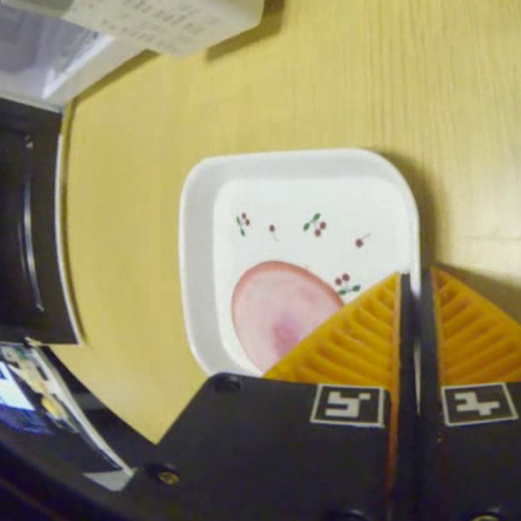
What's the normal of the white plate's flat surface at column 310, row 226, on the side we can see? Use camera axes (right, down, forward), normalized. (-0.70, 0.09, -0.71)
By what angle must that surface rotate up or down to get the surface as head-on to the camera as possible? turn it up by 2 deg
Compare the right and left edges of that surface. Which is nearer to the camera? the right edge
